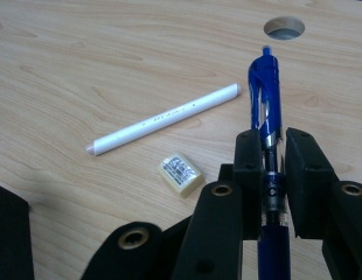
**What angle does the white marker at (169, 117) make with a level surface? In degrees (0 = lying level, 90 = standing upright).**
0°

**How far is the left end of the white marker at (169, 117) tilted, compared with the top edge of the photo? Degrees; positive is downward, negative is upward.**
22

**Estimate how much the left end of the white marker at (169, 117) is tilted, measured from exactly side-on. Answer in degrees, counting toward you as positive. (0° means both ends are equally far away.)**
-3

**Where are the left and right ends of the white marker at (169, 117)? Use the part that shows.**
(87, 151) and (240, 88)

